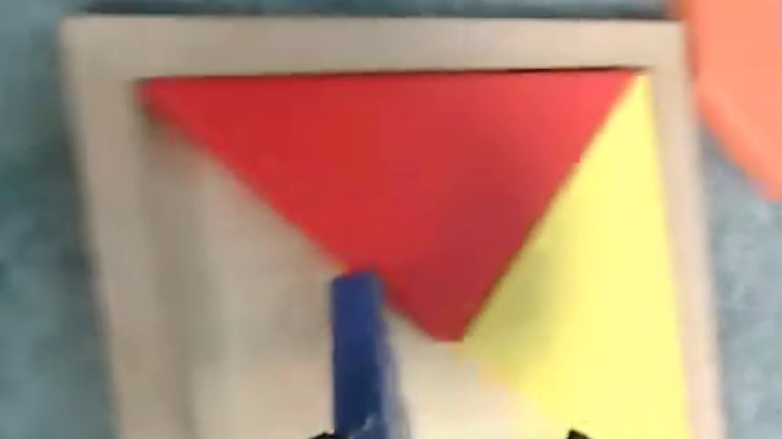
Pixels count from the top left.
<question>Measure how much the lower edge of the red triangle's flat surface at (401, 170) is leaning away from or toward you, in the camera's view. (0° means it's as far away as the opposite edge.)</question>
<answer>10° toward</answer>
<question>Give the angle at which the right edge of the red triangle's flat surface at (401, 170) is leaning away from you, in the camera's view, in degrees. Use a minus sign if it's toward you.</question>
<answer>22</answer>
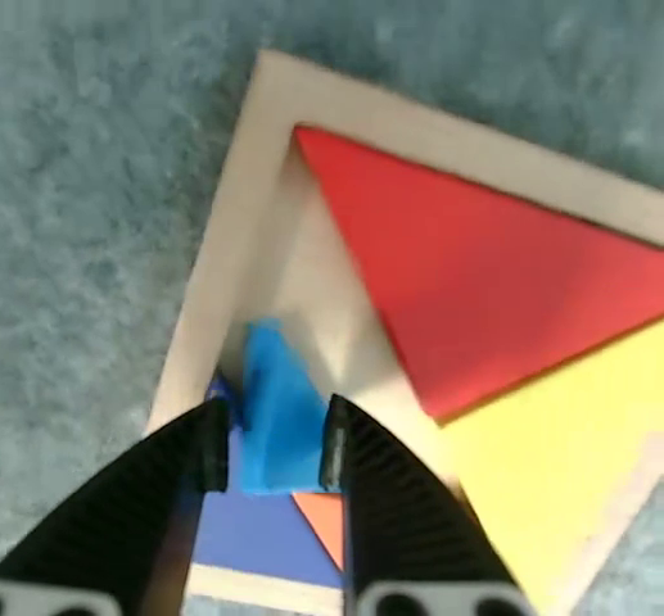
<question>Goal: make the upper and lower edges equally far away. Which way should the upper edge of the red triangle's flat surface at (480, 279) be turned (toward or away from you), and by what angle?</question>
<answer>Turn it 20° away from me</answer>
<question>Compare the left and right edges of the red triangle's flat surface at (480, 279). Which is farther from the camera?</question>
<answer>Right</answer>
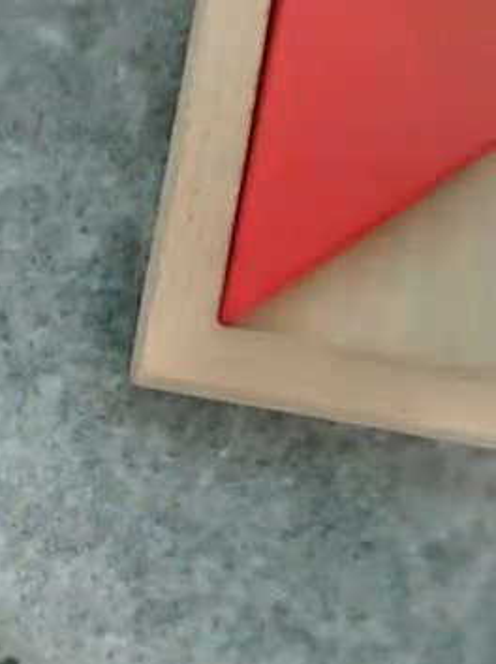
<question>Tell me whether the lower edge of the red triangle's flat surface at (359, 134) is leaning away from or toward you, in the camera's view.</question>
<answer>Toward</answer>
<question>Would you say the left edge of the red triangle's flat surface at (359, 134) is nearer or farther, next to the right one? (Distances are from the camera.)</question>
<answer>Nearer</answer>
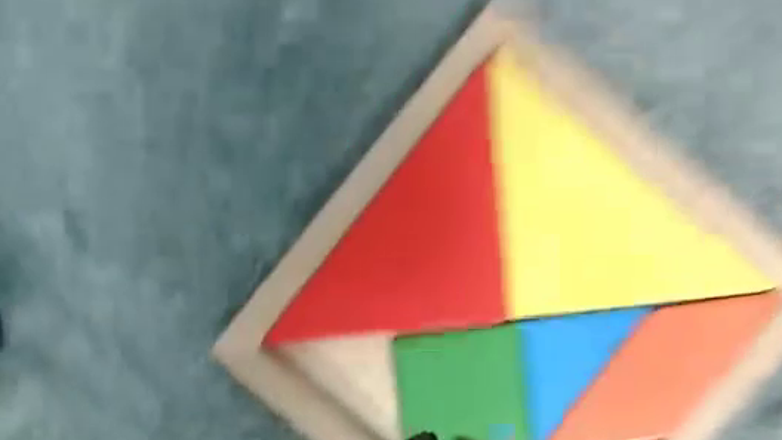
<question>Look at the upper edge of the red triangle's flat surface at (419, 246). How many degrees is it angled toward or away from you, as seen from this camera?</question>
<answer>3° away</answer>
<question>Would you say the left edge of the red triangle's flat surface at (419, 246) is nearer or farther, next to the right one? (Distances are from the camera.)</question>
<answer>Farther</answer>
